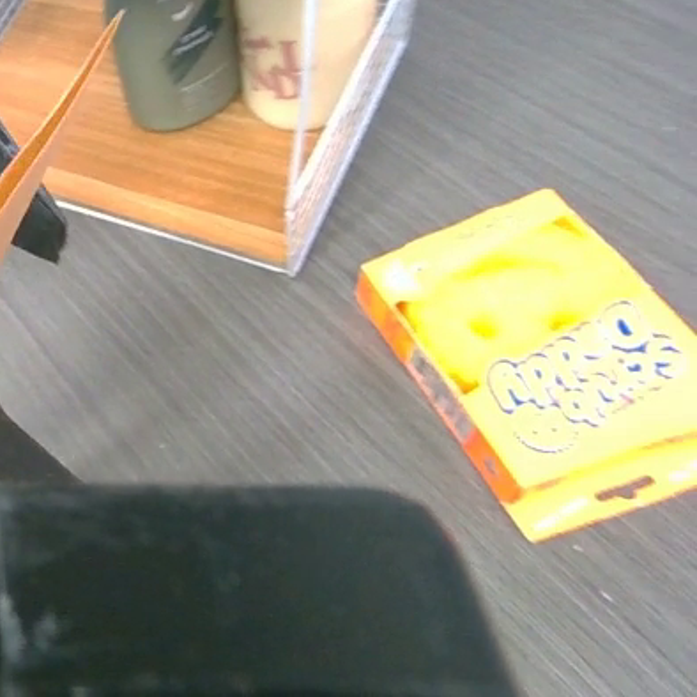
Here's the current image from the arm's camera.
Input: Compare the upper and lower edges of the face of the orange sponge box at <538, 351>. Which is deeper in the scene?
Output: the upper edge
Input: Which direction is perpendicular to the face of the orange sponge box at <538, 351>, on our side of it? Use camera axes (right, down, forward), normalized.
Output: x=0.05, y=-0.38, z=-0.92
